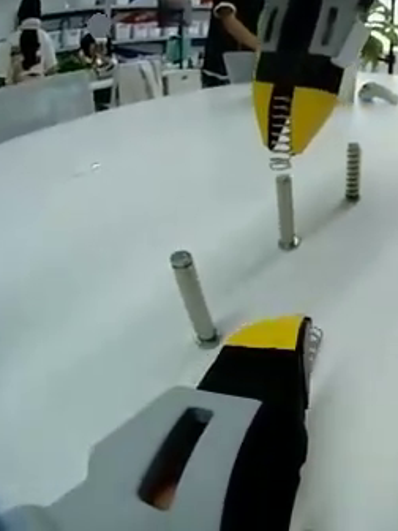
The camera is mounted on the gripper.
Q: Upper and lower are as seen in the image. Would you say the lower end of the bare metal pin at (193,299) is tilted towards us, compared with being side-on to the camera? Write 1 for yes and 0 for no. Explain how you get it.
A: Ends: lower (211,346); upper (179,251)
Axis, upper to lower (right, down, forward): x=0.19, y=0.79, z=0.58
Result: 0
